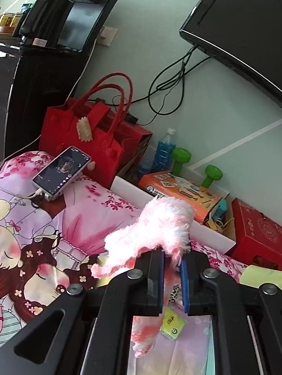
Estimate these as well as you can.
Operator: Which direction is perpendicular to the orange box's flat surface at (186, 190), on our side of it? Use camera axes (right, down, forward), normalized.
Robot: (0.26, -0.88, -0.40)
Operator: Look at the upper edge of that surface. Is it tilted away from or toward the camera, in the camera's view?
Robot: away
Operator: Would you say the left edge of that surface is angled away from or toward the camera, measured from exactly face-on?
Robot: toward
